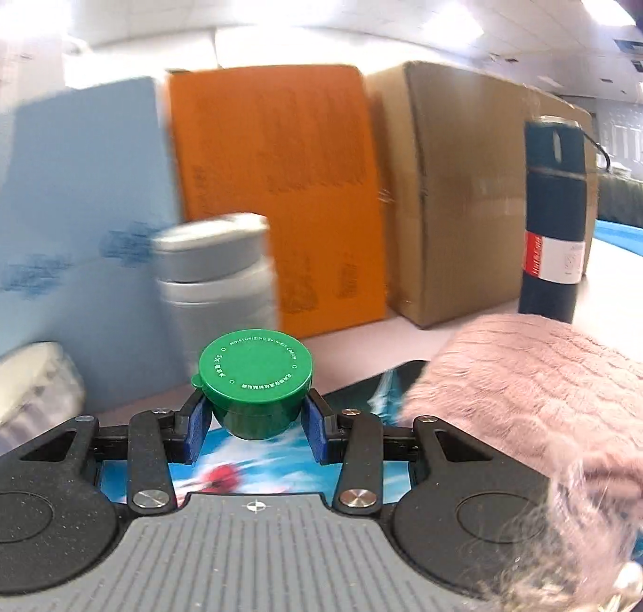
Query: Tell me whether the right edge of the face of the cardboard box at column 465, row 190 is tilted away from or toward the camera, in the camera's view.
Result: Away.
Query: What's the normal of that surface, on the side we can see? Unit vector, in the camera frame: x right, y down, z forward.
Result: x=0.30, y=0.37, z=-0.88
